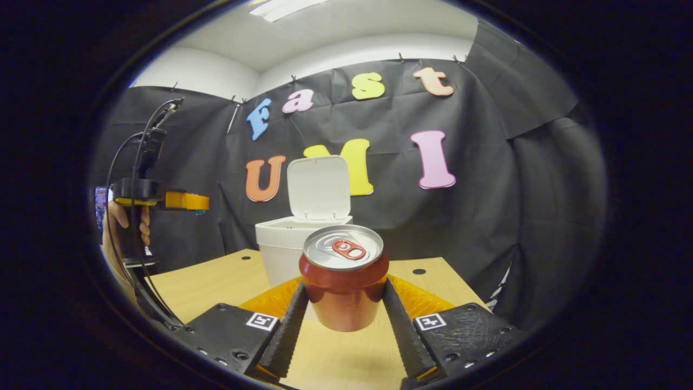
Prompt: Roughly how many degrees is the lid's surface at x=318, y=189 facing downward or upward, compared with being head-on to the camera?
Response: 2° downward.

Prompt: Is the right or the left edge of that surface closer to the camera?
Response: The right edge.

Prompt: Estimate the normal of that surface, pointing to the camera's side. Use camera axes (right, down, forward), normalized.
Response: [-0.24, 0.07, -0.97]

